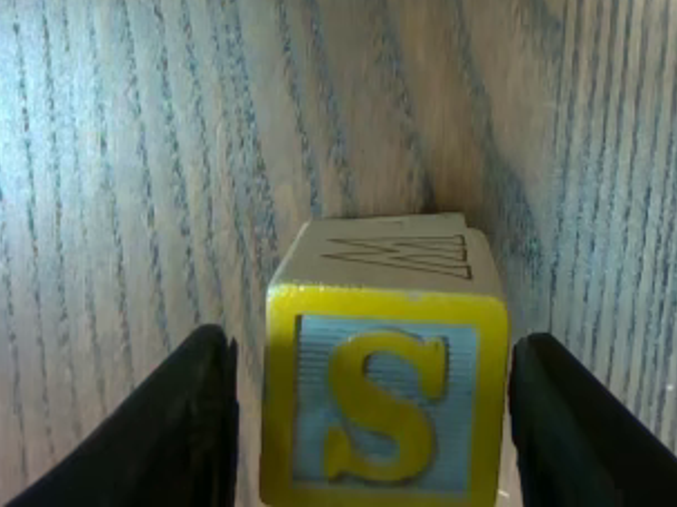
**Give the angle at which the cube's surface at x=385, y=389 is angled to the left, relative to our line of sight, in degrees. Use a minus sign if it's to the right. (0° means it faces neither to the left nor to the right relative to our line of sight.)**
1

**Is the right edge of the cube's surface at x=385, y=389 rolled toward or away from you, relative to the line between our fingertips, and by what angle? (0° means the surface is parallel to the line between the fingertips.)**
0 degrees

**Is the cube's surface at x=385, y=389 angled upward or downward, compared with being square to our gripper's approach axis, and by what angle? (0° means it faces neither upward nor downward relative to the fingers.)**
28 degrees upward

